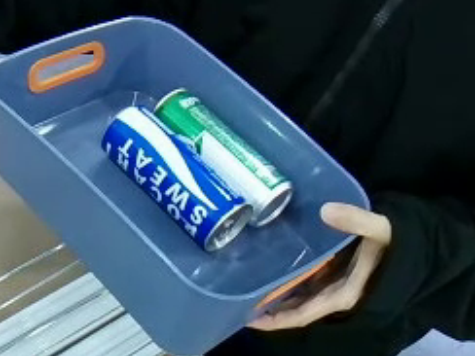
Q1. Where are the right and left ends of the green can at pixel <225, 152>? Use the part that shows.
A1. <286, 207> and <162, 98>

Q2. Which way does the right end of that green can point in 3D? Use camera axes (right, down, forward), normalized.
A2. [0.69, 0.64, -0.34]

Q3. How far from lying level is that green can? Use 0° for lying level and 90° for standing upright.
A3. 2 degrees

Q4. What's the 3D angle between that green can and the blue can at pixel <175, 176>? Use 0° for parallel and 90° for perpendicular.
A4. 1 degree

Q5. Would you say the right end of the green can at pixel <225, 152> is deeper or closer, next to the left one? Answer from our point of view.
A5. closer

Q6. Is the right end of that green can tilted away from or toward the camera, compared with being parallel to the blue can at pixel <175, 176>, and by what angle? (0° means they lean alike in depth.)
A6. 0 degrees

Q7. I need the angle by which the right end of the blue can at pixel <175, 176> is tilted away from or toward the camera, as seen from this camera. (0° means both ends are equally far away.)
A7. 23 degrees toward

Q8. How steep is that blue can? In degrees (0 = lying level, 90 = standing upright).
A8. 2 degrees

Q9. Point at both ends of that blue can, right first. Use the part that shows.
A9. <236, 236> and <112, 119>

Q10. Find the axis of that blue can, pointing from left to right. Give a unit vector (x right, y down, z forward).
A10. [0.69, 0.65, -0.33]

